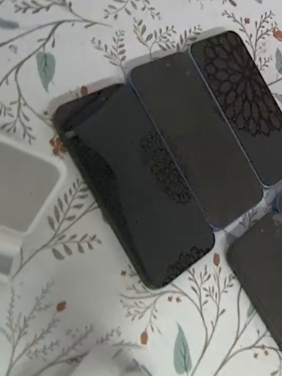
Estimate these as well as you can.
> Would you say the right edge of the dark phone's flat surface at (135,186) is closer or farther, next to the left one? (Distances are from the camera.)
Farther
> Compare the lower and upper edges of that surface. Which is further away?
Upper
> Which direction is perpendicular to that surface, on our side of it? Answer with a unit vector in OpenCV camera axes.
[0.41, -0.31, -0.86]
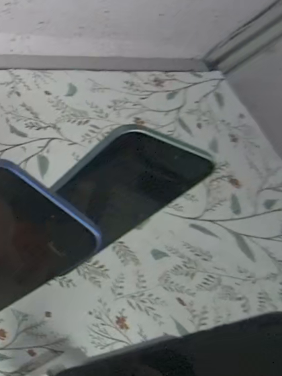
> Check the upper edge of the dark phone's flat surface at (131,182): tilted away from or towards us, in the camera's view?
Towards
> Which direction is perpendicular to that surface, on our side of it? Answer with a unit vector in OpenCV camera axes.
[0.24, 0.68, -0.69]
